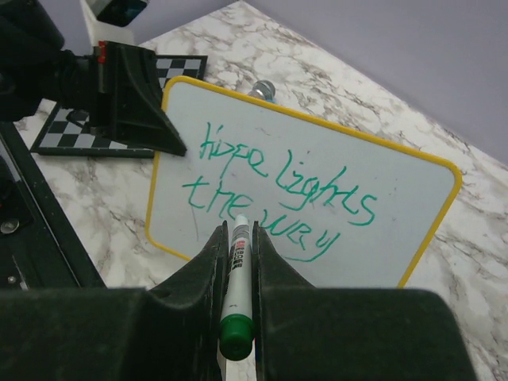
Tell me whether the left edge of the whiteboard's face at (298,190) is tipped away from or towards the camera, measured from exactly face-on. Away from the camera
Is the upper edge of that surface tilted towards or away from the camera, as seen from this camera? Towards the camera
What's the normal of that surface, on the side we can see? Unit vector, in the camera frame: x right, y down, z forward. (-0.30, 0.29, -0.91)
